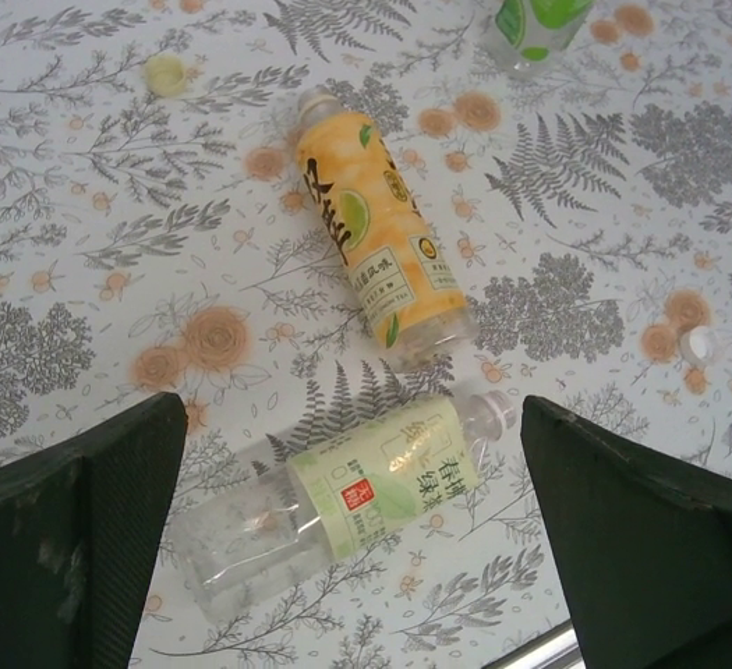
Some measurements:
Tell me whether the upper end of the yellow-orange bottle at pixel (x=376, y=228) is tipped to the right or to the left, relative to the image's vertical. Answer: To the left
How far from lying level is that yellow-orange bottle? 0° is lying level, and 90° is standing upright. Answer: 0°
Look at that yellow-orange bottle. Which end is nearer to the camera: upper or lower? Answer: The lower end
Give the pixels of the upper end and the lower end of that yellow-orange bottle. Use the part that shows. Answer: (x=310, y=90) and (x=437, y=358)
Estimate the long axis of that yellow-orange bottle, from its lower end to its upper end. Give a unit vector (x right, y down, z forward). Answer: x=-0.40, y=-0.89, z=0.21
